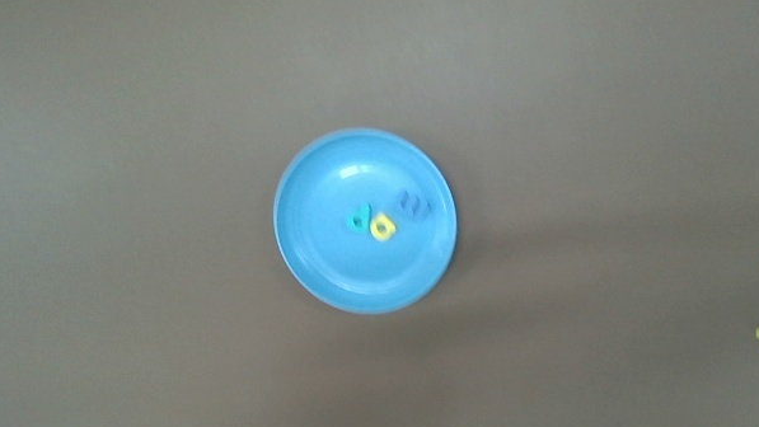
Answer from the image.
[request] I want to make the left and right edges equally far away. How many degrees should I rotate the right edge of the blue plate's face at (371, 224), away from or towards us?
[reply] turn it 8 deg away from us
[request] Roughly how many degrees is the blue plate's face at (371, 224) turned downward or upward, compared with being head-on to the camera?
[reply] 9 deg down
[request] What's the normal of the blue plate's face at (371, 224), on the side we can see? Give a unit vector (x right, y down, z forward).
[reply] (-0.12, 0.13, -0.98)
